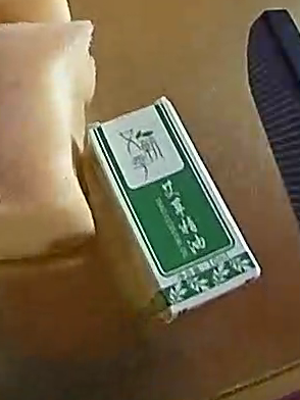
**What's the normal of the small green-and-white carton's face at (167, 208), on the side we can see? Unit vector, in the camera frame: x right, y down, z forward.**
[0.06, -0.25, -0.97]

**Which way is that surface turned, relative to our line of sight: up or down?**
up

